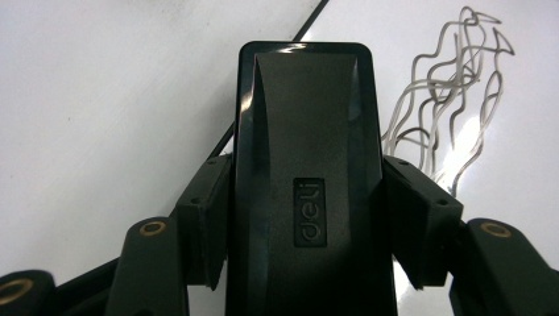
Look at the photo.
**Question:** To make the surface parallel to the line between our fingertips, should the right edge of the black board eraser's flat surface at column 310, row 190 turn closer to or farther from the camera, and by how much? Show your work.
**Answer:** Normal (right, down, forward): [0.04, -0.29, -0.95]
Line between the fingertips: [1.00, 0.01, 0.00]
Result: Turn it closer to the camera by 2 degrees

